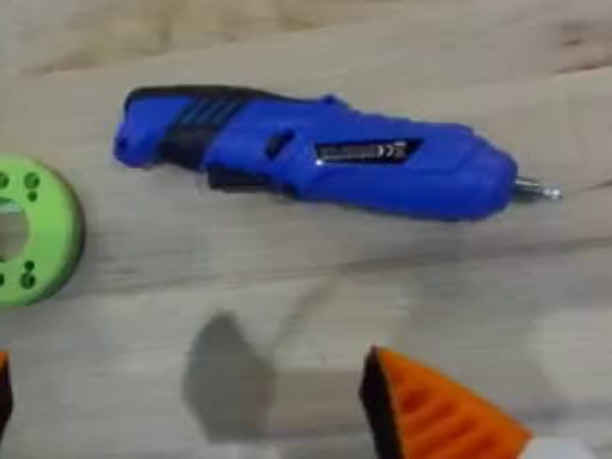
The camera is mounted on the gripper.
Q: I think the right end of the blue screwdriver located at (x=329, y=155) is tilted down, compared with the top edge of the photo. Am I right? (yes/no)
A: Yes.
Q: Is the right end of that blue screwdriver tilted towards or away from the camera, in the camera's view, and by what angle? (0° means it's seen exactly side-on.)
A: Towards by 5°.
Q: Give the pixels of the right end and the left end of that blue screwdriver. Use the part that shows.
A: (x=560, y=197) and (x=118, y=117)
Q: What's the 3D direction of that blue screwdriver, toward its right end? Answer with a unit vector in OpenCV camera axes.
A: x=0.97, y=0.22, z=-0.09
